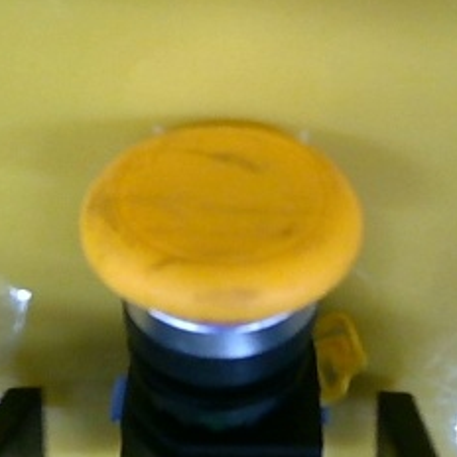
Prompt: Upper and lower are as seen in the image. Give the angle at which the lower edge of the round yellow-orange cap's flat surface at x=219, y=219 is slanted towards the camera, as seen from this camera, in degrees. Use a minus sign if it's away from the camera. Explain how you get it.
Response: Normal (right, down, forward): x=0.04, y=-0.67, z=-0.74
Result: 43

